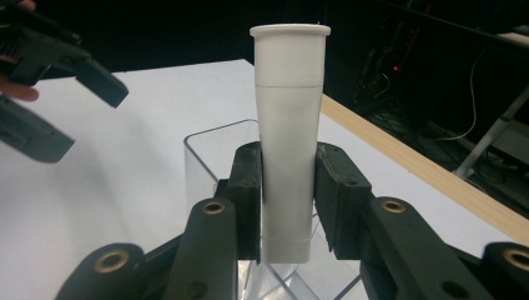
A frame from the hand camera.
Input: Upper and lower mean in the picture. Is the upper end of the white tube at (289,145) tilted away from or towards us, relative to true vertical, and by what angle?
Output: Away from us by 16 deg
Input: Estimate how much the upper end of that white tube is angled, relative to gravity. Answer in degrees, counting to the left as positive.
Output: 14
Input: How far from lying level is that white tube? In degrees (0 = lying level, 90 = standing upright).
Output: 69 deg
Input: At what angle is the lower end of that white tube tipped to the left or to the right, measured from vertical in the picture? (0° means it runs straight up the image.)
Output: To the left by 1 deg
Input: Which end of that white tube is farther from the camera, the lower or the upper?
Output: The lower end
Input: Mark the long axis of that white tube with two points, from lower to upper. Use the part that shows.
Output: (287,263) and (290,24)
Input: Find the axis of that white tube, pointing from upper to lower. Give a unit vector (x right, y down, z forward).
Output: (0.02, 0.95, 0.32)
